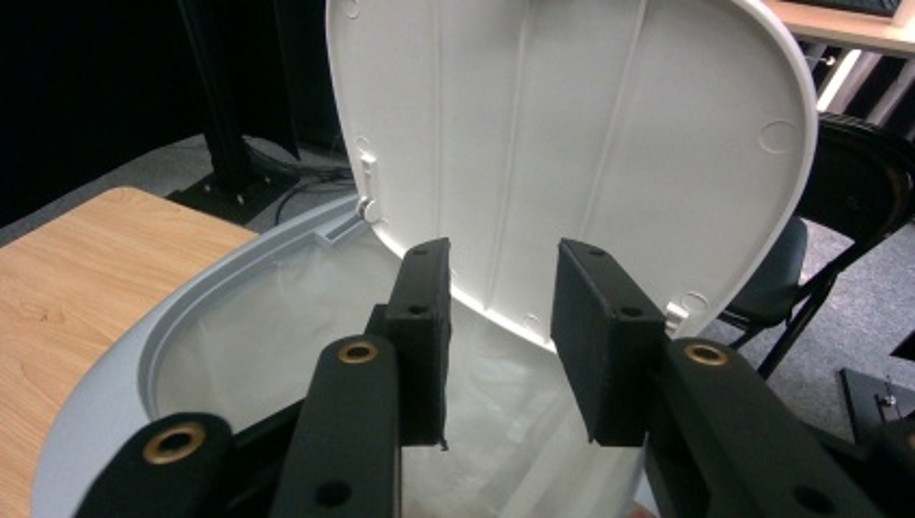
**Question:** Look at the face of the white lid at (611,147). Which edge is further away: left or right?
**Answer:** left

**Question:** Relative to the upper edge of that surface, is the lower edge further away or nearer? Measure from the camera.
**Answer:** further away

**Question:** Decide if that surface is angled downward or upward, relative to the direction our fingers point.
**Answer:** down

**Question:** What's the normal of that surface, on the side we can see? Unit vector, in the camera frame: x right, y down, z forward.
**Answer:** [-0.61, 0.54, -0.57]

